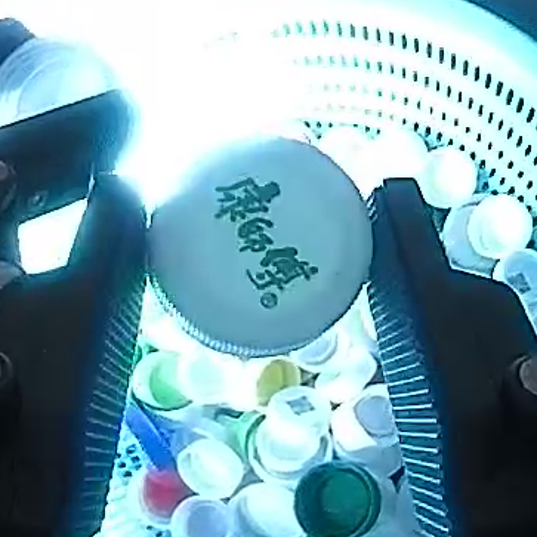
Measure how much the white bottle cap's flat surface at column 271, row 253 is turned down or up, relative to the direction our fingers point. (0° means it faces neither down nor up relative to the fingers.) 27° up.
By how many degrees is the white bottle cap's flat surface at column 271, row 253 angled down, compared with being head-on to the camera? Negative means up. 7
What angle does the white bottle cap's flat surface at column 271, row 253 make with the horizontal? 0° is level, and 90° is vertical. 24°.
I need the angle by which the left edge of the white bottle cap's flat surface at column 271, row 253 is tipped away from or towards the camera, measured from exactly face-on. 2° towards.
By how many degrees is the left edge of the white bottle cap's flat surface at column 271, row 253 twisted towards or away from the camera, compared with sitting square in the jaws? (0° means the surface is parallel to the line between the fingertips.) 0°.
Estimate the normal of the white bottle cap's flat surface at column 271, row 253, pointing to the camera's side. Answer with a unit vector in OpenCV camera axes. (0.03, 0.13, -0.99)
